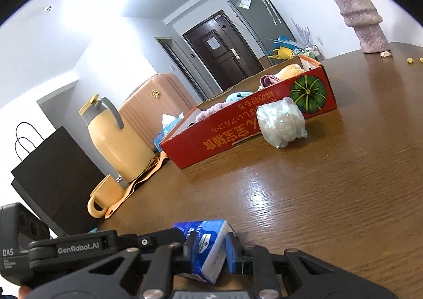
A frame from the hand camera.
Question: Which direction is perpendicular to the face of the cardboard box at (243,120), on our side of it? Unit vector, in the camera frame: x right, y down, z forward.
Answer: (-0.24, 0.55, -0.80)

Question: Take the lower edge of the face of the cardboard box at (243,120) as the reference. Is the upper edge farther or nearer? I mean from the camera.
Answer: nearer

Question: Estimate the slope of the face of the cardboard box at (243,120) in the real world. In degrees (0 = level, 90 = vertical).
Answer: 87°

